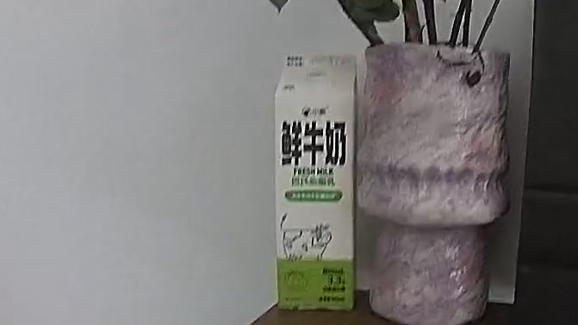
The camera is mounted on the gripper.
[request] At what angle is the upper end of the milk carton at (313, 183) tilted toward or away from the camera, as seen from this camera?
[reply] Toward the camera by 8°.
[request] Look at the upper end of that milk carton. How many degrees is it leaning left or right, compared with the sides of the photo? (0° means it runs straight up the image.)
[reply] Right by 1°.
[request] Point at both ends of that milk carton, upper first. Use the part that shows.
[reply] (316, 56) and (313, 310)
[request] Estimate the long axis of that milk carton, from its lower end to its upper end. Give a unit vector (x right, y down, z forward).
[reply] (0.01, -1.00, -0.09)
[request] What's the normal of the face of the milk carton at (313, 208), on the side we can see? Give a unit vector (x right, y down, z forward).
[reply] (-0.18, 0.10, -0.98)
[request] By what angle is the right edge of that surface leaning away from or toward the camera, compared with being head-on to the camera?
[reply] Toward the camera by 8°.
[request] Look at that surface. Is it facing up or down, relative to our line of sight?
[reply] Down.
